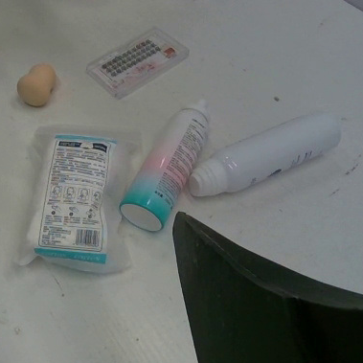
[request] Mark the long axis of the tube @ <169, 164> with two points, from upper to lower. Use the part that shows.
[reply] <203, 100> and <137, 226>
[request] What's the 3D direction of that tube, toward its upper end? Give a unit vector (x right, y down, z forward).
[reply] [0.36, -0.76, 0.53]
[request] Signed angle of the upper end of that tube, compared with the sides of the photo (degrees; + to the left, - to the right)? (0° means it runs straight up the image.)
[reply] -27
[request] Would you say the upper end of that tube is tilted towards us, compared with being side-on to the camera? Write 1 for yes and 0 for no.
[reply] 0
